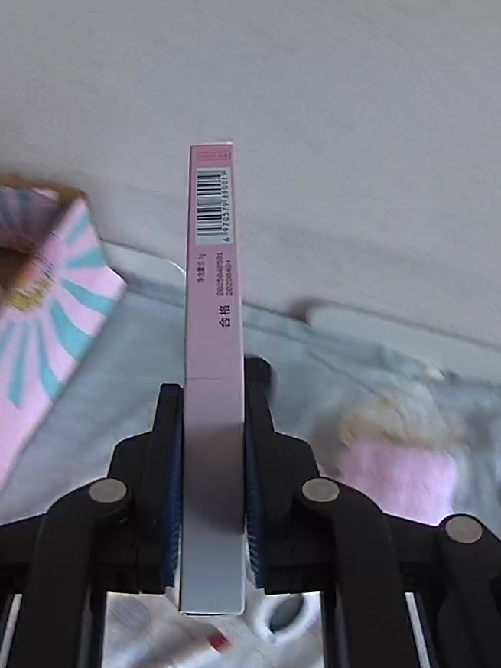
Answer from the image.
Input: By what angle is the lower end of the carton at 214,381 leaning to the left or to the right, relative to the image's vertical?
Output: 0°
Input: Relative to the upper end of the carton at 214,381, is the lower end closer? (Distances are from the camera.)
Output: yes
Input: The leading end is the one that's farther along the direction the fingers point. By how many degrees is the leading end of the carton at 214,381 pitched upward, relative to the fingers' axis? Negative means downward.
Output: 45
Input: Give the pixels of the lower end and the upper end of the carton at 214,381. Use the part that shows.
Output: 215,616 and 213,142
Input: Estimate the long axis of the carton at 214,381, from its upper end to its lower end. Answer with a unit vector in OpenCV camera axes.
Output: (0.04, 0.92, -0.39)
